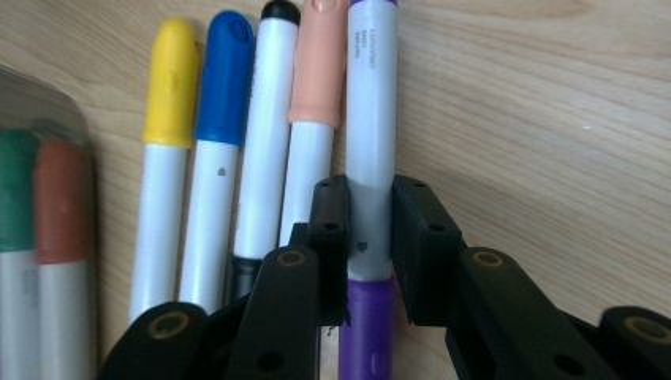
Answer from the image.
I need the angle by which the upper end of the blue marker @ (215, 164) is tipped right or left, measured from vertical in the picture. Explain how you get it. Ends: upper (232, 11); lower (200, 312)
Result: 6° right
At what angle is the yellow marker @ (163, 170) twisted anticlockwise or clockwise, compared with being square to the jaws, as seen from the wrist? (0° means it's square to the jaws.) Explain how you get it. Ends: upper (181, 20); lower (147, 319)
Axis, lower to upper (right, down, forward): [0.13, -0.99, -0.04]
Fingers: [-0.01, -0.31, 0.95]
Result: 7° clockwise
